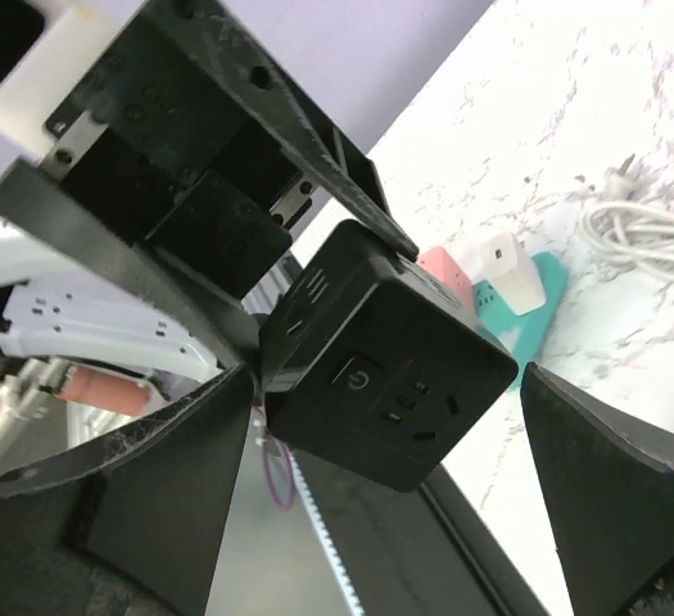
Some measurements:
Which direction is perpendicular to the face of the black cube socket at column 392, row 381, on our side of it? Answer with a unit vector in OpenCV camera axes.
(0.15, 0.41, -0.90)

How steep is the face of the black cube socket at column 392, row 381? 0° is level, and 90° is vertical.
72°

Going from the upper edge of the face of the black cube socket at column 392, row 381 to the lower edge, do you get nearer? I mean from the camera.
no

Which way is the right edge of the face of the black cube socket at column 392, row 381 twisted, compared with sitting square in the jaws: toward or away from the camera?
away

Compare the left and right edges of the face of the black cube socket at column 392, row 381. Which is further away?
right

